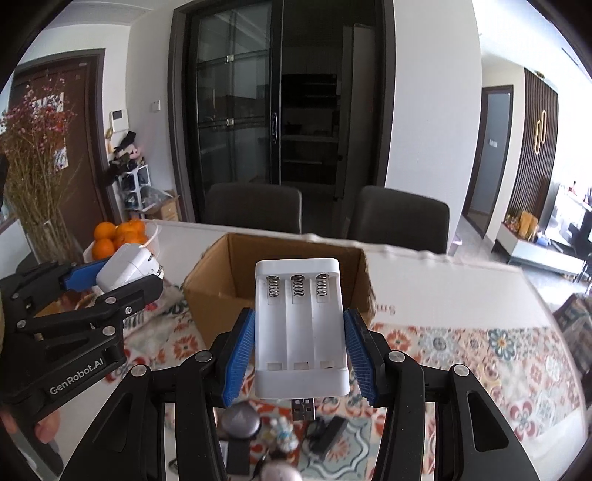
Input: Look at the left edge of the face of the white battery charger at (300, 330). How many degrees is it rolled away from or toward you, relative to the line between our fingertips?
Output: Away by 1 degree
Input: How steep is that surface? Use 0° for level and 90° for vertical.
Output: 23 degrees
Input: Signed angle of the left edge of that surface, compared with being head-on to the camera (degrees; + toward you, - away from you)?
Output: 0
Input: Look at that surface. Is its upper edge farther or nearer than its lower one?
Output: Farther
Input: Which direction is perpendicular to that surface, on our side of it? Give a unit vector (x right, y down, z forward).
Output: (-0.02, -0.59, -0.81)
